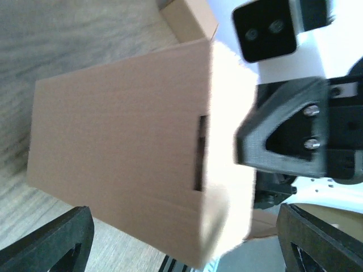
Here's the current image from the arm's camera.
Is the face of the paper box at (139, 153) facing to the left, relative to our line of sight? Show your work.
Normal (right, down, forward): [-0.61, -0.04, -0.79]
Result: Yes.
